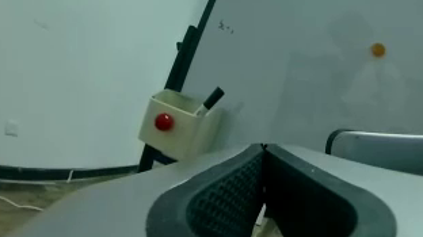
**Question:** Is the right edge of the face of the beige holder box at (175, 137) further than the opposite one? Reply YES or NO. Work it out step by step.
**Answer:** Normal (right, down, forward): (-0.30, -0.02, -0.95)
Result: NO

